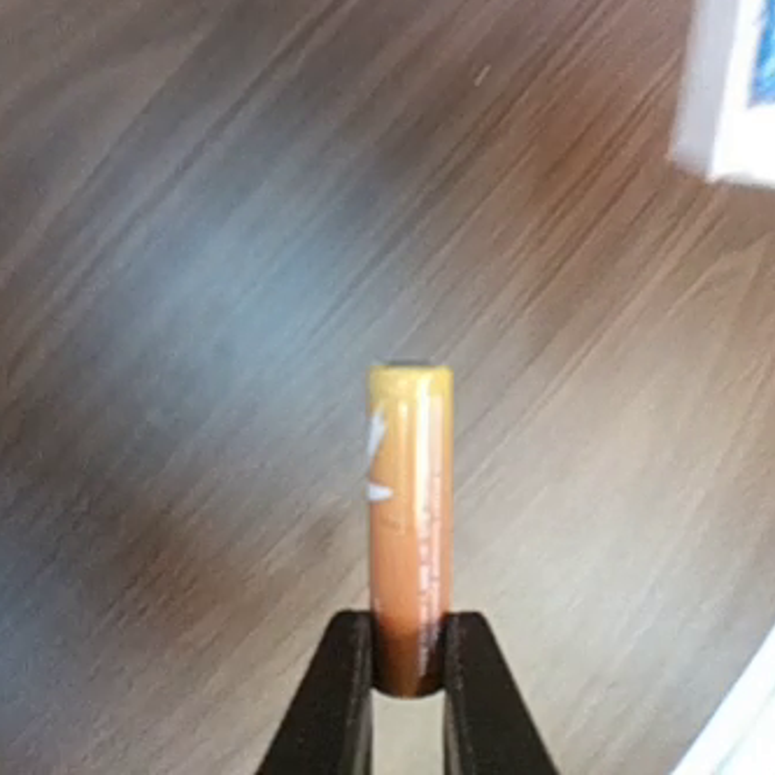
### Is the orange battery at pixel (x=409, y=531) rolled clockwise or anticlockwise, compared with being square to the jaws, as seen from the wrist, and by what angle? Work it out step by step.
Ends: upper (x=410, y=366); lower (x=408, y=696)
Axis, lower to upper (right, down, forward): (0.00, -0.99, -0.14)
Fingers: (0.02, -0.57, 0.82)
Result: 0°.

